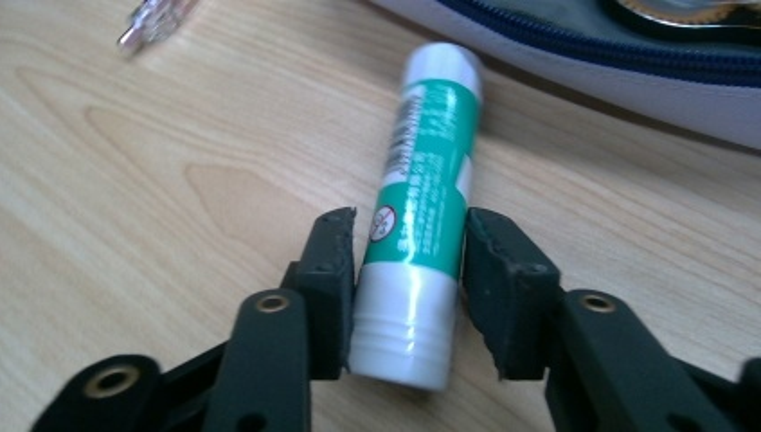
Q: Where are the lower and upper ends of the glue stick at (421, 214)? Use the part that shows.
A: (393, 382) and (448, 44)
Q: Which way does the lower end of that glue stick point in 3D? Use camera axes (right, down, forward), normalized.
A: (-0.19, 0.90, -0.39)
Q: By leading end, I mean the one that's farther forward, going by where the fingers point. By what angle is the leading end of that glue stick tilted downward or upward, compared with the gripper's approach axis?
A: Up by 49 degrees.
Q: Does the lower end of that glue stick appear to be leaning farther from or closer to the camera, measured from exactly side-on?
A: Closer.
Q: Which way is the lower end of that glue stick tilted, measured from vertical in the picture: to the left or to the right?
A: Left.
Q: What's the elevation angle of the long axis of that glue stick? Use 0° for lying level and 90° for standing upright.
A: 0 degrees.
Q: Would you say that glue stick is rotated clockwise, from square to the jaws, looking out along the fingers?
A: Yes.
